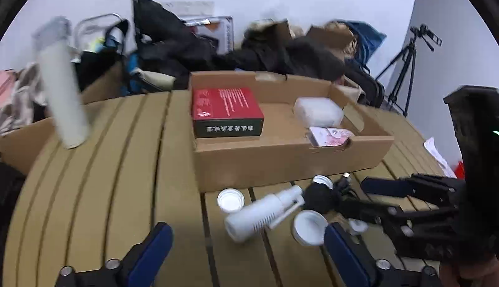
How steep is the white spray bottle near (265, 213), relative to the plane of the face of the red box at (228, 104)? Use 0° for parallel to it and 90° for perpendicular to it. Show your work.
Ends: left (227, 233); right (303, 192)
Axis, right to left (right, down, forward): x=-0.79, y=0.21, z=-0.57
Other normal: x=0.16, y=-0.74, z=-0.65
Result: 6°
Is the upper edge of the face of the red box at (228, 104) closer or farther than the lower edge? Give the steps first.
Normal (right, down, forward): x=0.16, y=-0.74, z=-0.65
Result: farther
